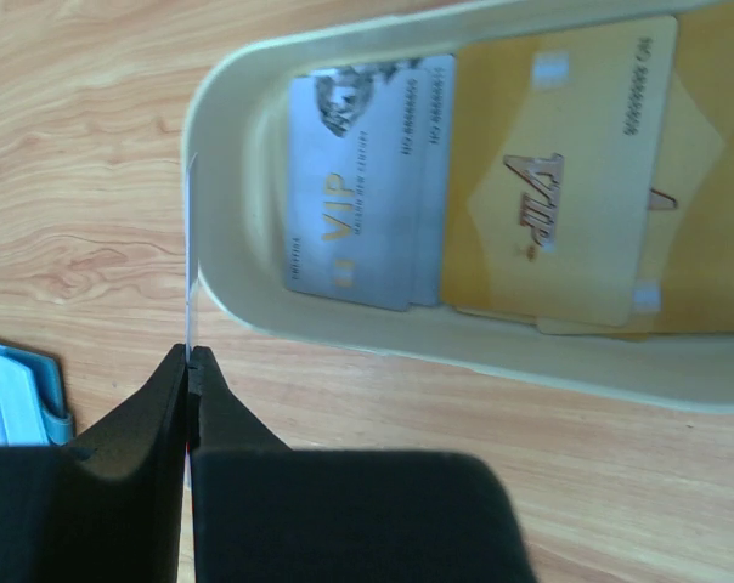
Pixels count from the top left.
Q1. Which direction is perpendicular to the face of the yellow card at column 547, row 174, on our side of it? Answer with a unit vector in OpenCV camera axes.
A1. [-0.38, 0.23, -0.90]

